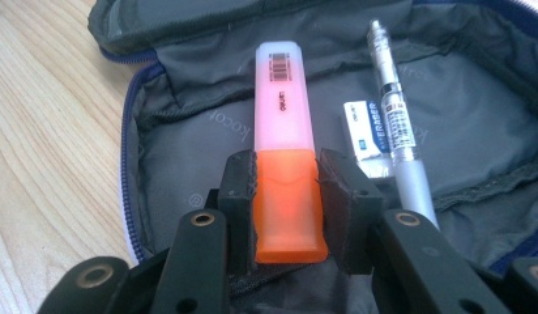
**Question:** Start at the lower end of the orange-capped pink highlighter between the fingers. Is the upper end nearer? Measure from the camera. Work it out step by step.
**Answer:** Ends: upper [277, 41]; lower [289, 263]
Axis, lower to upper (right, down, forward): x=-0.02, y=-0.88, z=0.48
Result: Nope

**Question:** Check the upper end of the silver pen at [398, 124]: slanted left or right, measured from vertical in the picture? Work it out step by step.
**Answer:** Ends: upper [373, 20]; lower [422, 228]
Result: Left

